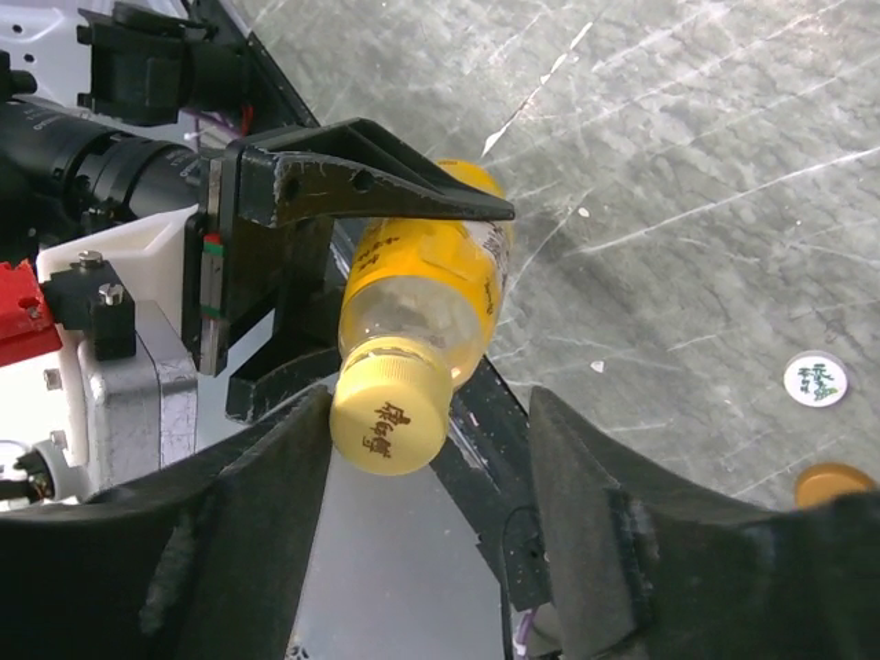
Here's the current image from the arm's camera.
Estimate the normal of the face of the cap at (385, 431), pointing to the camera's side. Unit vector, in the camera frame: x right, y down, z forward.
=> (-0.13, 0.36, -0.93)
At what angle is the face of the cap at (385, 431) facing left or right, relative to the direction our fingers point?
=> 7° left
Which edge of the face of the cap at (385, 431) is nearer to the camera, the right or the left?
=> The right edge
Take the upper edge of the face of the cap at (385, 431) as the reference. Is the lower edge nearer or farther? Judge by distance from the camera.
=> Farther
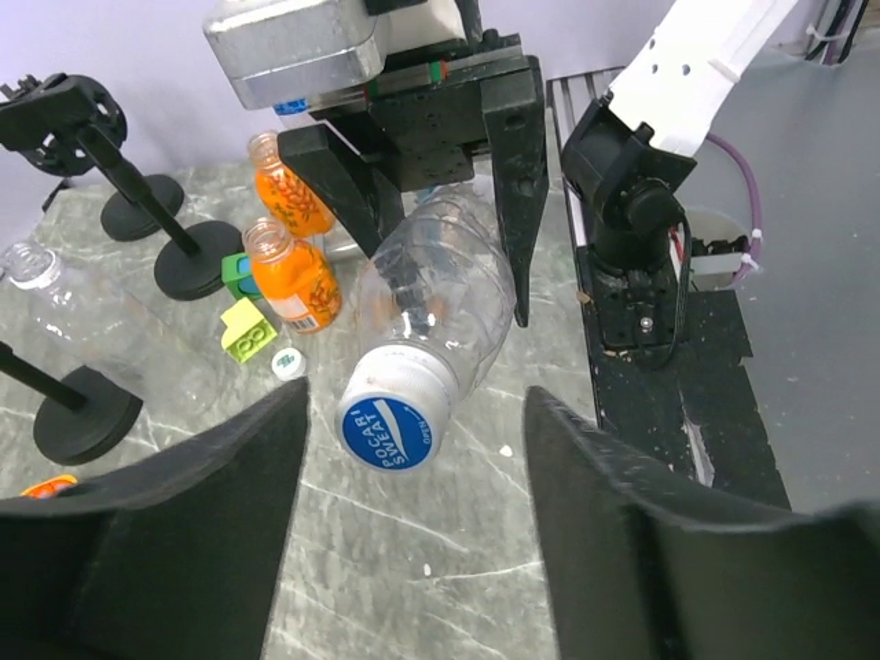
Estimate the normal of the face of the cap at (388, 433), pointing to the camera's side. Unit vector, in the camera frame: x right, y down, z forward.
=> (-0.19, 0.49, -0.85)
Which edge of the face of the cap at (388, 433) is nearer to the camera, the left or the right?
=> The right edge
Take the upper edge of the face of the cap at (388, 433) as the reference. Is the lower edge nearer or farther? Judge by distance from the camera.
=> Farther
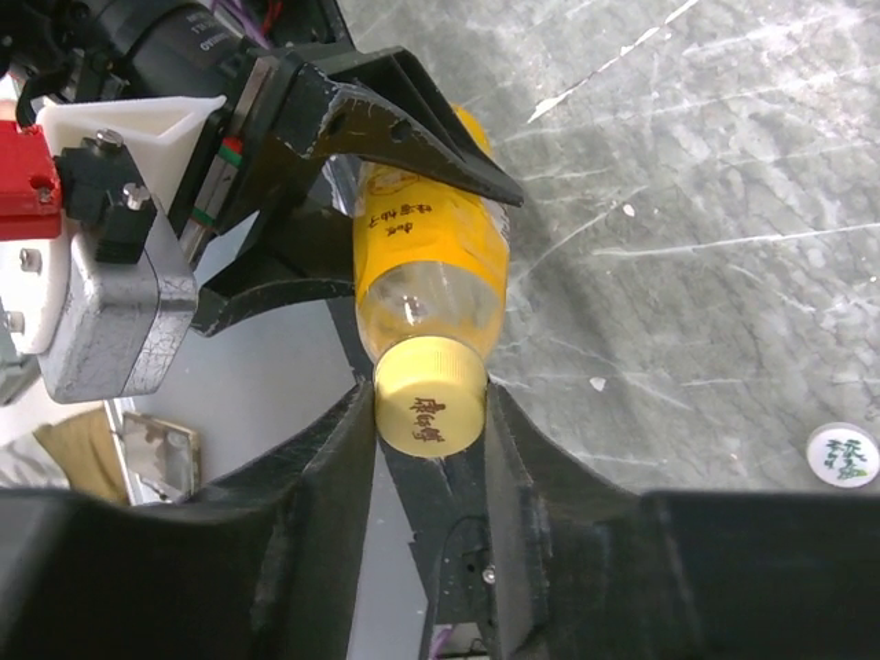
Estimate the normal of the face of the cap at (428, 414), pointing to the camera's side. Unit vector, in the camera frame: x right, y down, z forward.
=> (-0.06, 0.45, -0.89)
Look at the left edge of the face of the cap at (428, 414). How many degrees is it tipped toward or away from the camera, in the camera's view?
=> 5° away from the camera
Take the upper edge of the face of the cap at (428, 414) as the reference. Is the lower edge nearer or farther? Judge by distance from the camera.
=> Farther
